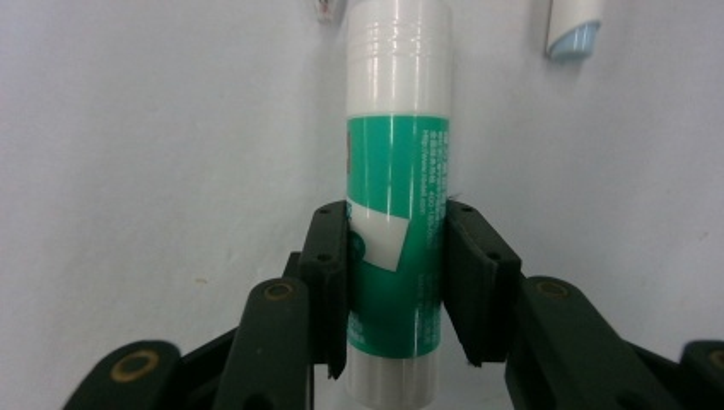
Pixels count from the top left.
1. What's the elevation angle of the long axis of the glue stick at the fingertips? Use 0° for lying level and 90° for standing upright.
2 degrees
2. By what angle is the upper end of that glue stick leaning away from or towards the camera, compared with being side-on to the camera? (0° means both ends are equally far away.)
Towards by 9 degrees
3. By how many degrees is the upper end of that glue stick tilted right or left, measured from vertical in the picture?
Right by 2 degrees
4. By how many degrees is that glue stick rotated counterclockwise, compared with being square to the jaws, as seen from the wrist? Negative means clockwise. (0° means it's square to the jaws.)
-1
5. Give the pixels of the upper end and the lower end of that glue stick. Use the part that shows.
x=403, y=0 and x=389, y=408
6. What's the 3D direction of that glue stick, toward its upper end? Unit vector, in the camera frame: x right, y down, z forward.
(0.02, -0.99, -0.13)
